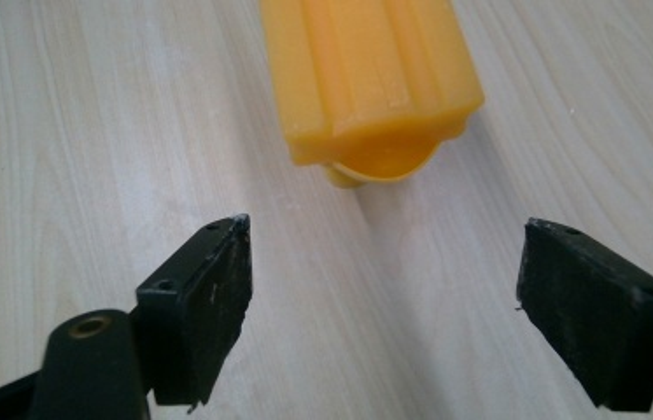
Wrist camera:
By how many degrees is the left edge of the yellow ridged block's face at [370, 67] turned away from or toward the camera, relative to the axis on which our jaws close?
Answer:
1 deg toward the camera
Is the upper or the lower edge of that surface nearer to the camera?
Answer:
the lower edge
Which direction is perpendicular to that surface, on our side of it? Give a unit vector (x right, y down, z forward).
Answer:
(-0.03, -0.27, -0.96)
